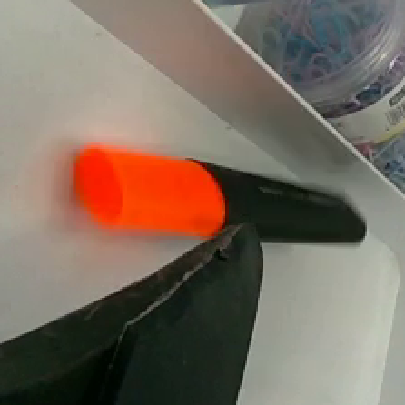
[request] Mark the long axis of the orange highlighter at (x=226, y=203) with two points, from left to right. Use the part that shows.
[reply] (x=71, y=181) and (x=367, y=223)
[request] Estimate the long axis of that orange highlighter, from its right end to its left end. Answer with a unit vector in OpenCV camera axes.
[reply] [-0.72, -0.11, -0.68]
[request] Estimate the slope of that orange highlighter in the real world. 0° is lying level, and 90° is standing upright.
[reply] 6°
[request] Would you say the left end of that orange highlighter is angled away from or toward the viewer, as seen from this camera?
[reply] toward
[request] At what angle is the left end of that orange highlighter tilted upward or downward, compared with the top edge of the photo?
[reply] up by 8°
